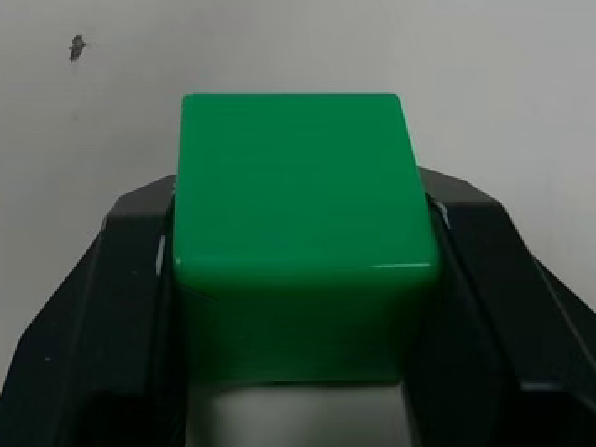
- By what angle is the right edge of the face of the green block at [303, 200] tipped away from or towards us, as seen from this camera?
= 6° away from us
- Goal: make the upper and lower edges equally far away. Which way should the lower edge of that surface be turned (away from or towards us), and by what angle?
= turn it 38° away from us
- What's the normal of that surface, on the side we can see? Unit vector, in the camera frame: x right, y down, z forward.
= (0.07, -0.59, -0.80)
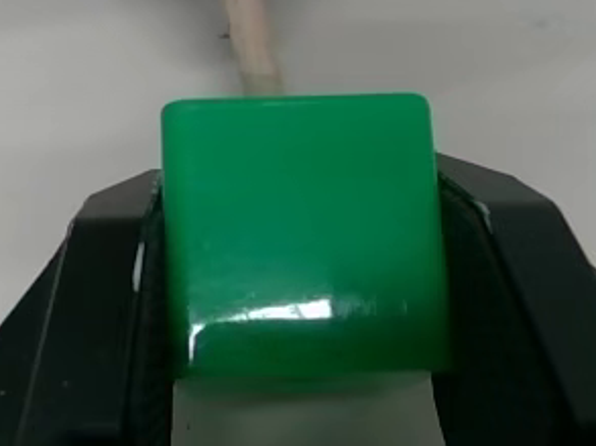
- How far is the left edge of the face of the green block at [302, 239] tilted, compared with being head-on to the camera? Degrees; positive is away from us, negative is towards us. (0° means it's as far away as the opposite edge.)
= -4
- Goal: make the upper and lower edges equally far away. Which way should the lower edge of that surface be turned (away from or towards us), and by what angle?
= turn it 11° away from us
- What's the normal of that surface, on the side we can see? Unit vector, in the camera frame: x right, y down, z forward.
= (0.06, -0.21, -0.98)
